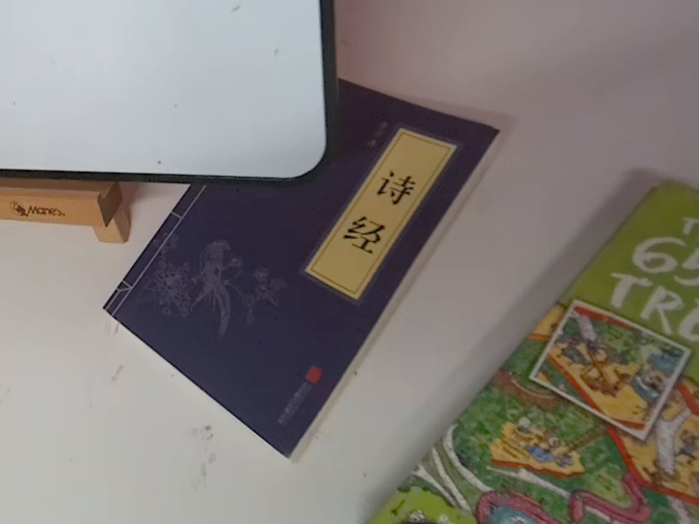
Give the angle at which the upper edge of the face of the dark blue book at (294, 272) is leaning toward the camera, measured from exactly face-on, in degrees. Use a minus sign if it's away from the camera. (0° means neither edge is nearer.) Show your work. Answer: Normal (right, down, forward): (-0.12, -0.42, -0.90)
Result: -24
